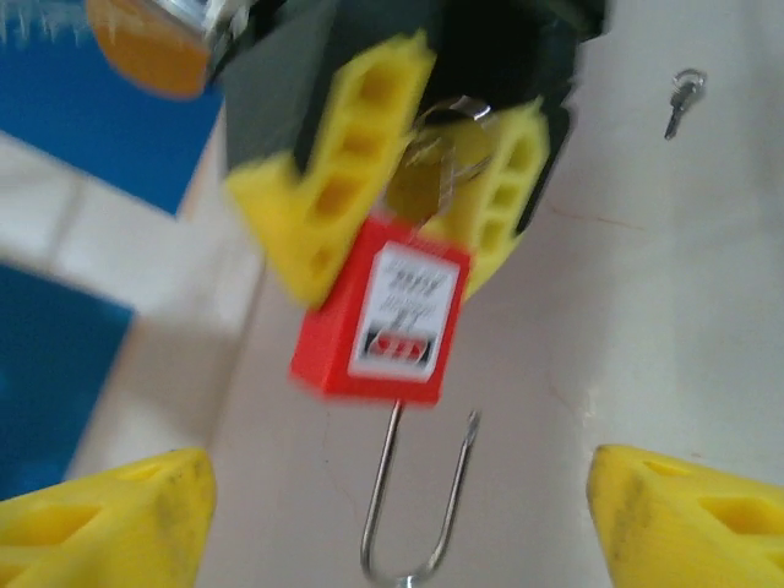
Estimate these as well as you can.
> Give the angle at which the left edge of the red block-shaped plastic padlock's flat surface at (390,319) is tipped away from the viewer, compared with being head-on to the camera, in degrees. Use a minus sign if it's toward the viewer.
-36
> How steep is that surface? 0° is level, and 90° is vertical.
89°
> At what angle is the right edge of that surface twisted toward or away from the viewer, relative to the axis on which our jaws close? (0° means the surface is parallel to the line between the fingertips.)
away by 37°
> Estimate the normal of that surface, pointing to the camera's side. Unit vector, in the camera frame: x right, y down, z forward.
x=0.59, y=0.15, z=-0.80
